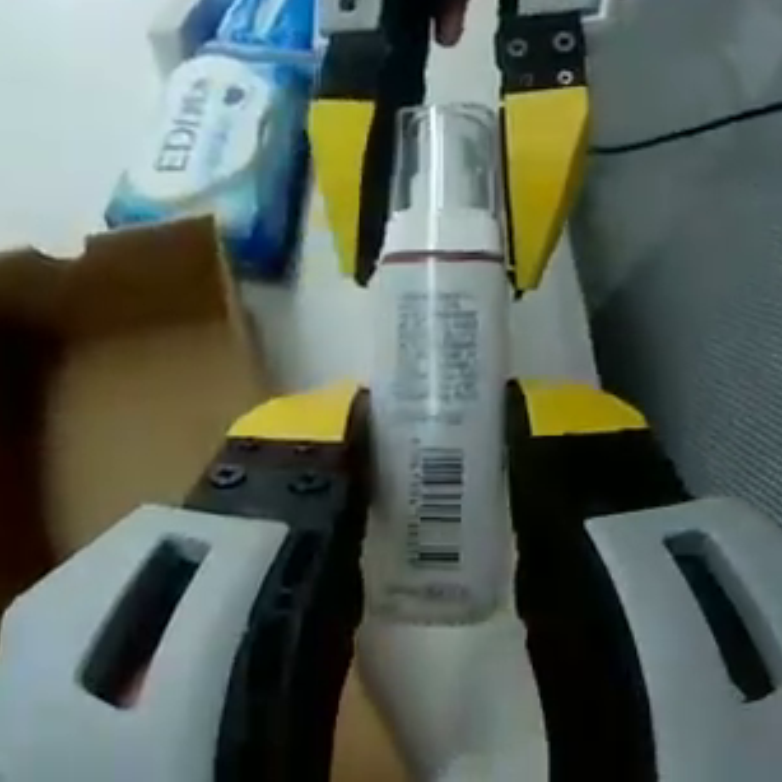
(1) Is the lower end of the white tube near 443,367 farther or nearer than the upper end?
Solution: nearer
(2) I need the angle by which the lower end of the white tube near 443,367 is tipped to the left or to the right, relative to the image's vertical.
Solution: 0°
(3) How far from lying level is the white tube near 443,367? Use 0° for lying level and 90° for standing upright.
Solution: 12°
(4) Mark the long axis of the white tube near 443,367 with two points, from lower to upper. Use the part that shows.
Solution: 441,623 and 441,105
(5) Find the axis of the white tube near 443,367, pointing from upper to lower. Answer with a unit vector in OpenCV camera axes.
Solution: (-0.03, 0.99, -0.12)
